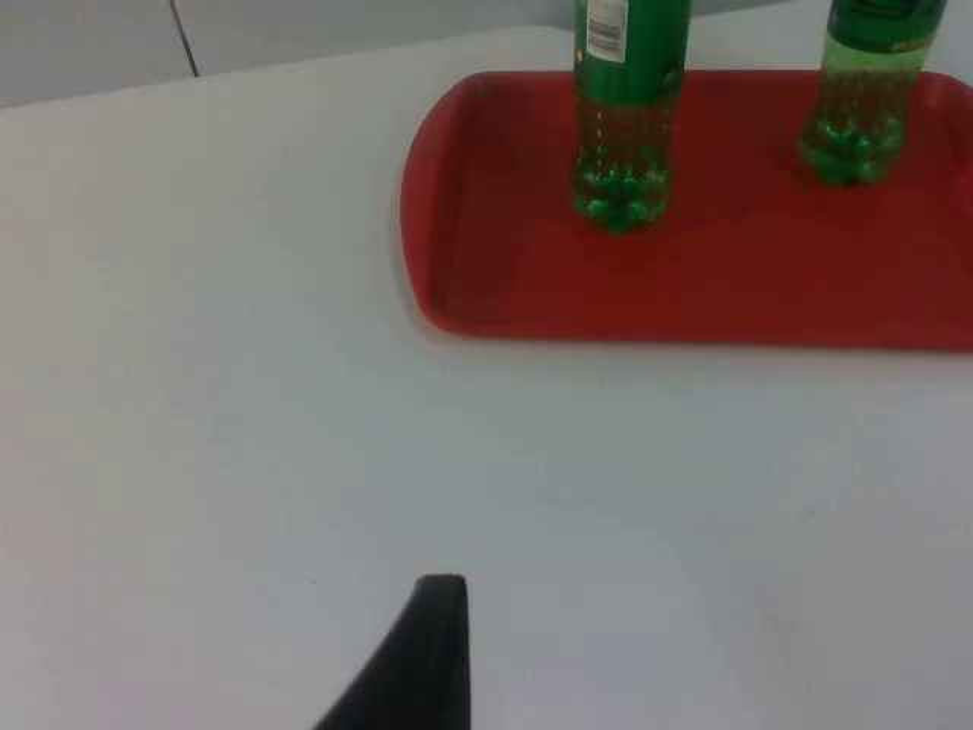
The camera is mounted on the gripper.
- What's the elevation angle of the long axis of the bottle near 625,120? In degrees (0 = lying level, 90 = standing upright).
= 86 deg
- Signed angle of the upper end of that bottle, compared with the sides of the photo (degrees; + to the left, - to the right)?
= -5
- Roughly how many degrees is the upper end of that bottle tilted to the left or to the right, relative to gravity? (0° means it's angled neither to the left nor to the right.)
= 0 deg
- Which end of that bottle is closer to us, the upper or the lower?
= upper
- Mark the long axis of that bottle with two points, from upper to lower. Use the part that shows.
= 635,0 and 616,231
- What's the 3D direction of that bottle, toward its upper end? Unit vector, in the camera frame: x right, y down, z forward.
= (-0.06, -0.59, -0.80)
